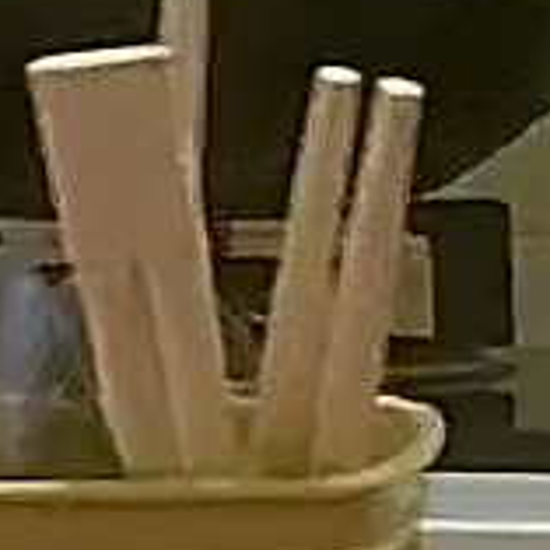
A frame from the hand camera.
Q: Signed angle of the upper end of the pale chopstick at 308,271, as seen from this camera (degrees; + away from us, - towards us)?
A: -24
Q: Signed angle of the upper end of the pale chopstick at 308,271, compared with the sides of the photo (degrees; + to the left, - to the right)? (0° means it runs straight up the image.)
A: -9
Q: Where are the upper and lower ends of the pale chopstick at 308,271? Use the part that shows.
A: 342,68 and 275,474
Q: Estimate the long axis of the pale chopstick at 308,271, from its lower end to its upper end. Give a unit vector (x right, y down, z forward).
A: (0.14, -0.91, -0.40)
